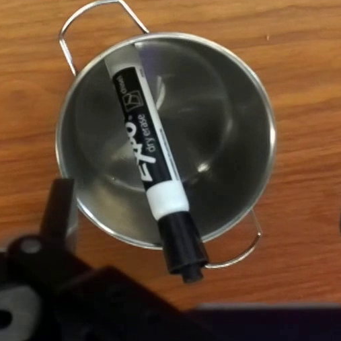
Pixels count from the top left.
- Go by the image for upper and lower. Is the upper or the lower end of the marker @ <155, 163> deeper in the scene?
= upper
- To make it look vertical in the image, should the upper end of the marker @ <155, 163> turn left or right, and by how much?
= turn it 18 degrees right
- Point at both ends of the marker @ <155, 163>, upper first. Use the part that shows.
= <119, 49> and <193, 281>
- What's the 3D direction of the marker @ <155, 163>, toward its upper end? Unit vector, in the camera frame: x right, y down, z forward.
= x=-0.29, y=-0.90, z=0.31
